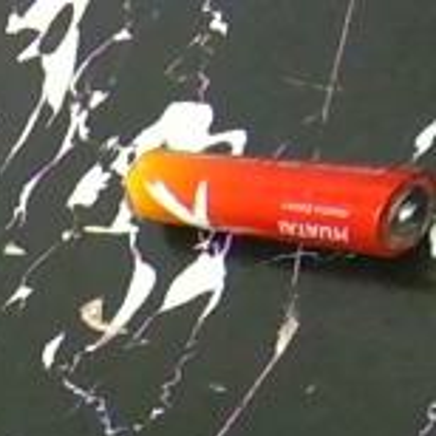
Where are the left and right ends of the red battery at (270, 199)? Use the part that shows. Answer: (125, 182) and (434, 216)
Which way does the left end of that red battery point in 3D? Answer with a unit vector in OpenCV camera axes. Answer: x=-0.74, y=-0.19, z=0.64
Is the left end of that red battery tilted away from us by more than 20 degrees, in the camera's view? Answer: yes
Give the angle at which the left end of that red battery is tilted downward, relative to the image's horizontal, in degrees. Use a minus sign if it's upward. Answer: -6
